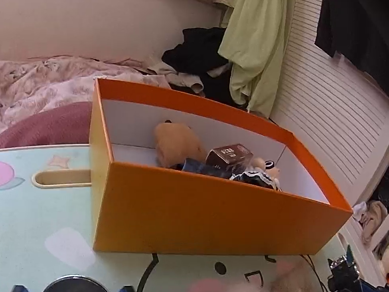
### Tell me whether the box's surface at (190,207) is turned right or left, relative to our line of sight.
right

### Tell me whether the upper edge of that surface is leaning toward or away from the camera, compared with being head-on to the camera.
toward

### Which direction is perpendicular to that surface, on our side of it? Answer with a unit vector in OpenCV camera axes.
[0.30, 0.57, -0.77]

